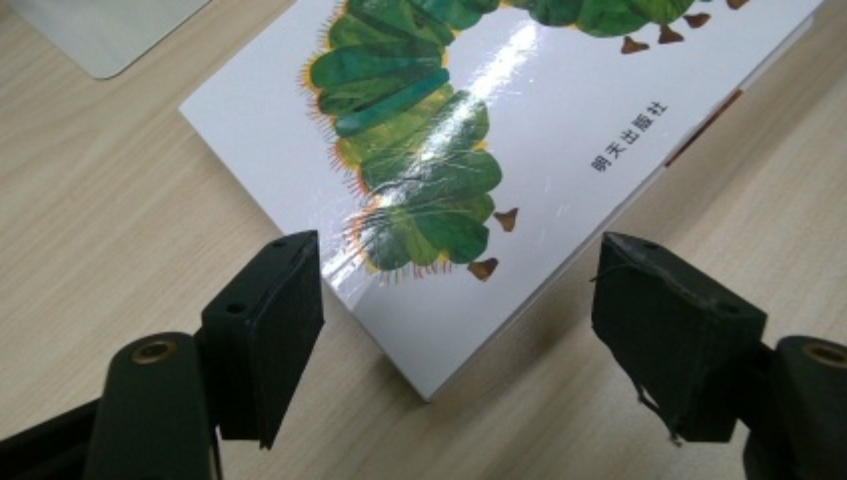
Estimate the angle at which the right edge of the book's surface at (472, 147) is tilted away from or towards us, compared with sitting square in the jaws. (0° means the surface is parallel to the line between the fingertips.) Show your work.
Normal (right, down, forward): (-0.16, -0.34, -0.93)
Line between the fingertips: (1.00, 0.00, 0.00)
Result: Towards us by 9°

